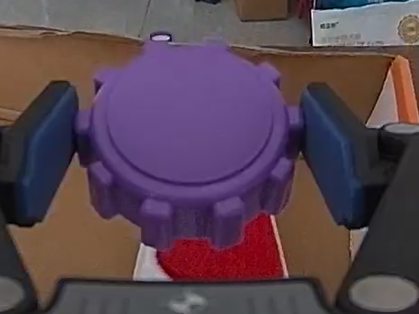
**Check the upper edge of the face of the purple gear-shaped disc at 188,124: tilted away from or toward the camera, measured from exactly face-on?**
Away

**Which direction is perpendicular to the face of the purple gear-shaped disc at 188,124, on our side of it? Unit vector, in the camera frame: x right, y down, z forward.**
x=0.01, y=-0.50, z=-0.87

